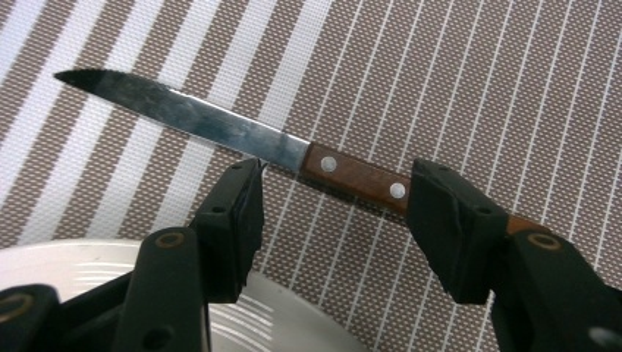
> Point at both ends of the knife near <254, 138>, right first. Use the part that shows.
<411, 197> and <58, 65>
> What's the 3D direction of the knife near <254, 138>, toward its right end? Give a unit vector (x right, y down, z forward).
[0.93, 0.35, -0.07]
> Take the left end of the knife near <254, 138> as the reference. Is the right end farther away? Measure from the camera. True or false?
False
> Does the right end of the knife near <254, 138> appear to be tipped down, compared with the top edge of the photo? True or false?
True
